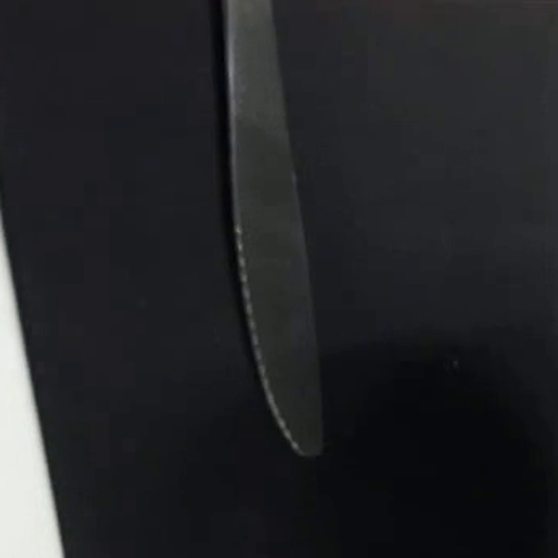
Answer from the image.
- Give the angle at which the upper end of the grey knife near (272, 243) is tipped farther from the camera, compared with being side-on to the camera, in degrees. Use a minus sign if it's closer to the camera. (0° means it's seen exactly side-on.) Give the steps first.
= Ends: upper (242, 0); lower (298, 458)
Axis, lower to upper (right, down, forward): x=-0.09, y=-1.00, z=-0.01
Result: 1
